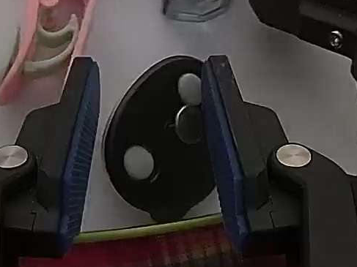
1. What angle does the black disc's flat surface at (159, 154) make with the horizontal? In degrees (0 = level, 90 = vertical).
35°
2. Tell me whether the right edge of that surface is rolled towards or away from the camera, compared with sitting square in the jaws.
Away from the camera
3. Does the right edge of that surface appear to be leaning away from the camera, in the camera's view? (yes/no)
Yes
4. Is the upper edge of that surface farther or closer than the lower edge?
Closer
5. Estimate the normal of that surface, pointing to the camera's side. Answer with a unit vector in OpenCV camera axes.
(0.29, 0.35, -0.89)
